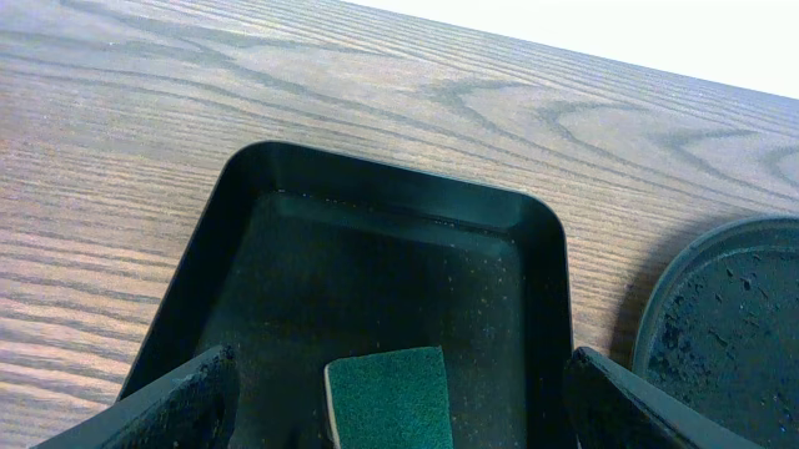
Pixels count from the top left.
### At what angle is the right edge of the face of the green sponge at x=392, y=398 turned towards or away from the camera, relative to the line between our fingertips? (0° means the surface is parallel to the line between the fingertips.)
Away by 10 deg

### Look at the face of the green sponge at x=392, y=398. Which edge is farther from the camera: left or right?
Right

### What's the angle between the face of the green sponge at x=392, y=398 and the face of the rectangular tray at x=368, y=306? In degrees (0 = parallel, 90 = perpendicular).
4 deg

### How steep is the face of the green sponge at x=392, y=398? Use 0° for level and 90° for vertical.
5 deg

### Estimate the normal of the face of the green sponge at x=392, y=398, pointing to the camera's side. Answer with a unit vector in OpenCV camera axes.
(0.18, -0.45, -0.88)

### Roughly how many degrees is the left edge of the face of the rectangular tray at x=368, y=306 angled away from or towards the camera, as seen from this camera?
Towards by 5 deg

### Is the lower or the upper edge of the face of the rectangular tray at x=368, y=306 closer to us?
Lower

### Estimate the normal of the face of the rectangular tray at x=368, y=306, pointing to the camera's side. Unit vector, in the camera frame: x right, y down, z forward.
(0.15, -0.51, -0.85)

